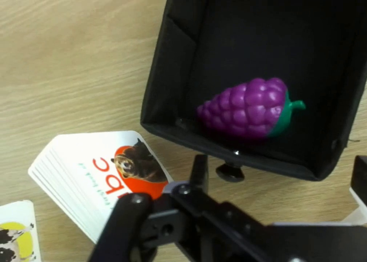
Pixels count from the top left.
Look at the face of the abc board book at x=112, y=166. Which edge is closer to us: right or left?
the left edge
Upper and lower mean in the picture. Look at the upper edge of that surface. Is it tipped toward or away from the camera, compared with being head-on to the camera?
away from the camera
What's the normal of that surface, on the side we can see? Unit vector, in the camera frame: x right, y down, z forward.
[0.71, -0.62, -0.34]
